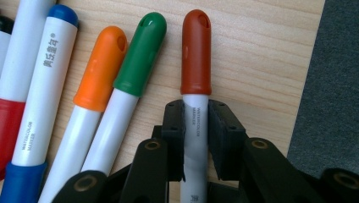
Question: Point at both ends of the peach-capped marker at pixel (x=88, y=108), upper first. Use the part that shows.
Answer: (x=118, y=27) and (x=53, y=202)

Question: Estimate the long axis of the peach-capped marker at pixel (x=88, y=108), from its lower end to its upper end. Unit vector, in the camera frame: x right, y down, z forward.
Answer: [0.35, -0.94, -0.02]

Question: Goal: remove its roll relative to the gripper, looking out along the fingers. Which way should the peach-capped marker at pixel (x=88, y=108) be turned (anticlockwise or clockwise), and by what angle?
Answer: turn it 21 degrees anticlockwise

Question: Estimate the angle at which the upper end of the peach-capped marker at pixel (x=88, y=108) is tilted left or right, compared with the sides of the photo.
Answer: 20 degrees right

